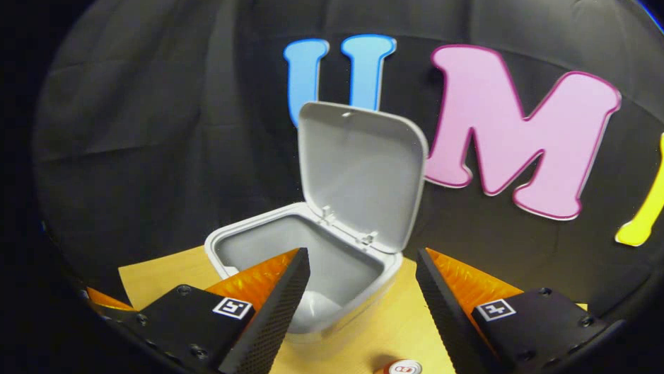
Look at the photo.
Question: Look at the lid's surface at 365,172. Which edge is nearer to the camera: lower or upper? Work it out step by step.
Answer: Normal (right, down, forward): (-0.74, 0.35, -0.57)
Result: The upper edge.

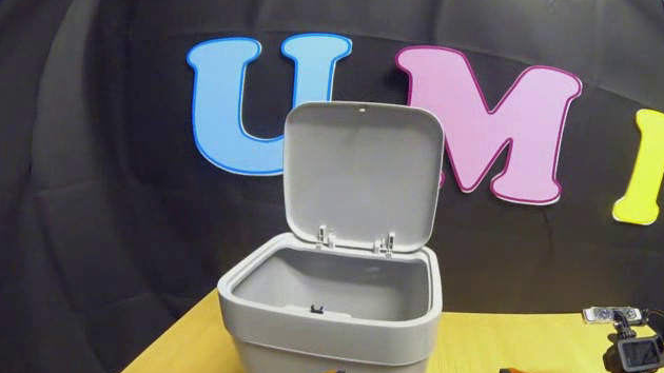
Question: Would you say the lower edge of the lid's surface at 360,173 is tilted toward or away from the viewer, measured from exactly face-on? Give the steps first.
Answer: Normal (right, down, forward): (-0.16, 0.25, -0.96)
Result: Away from the viewer.

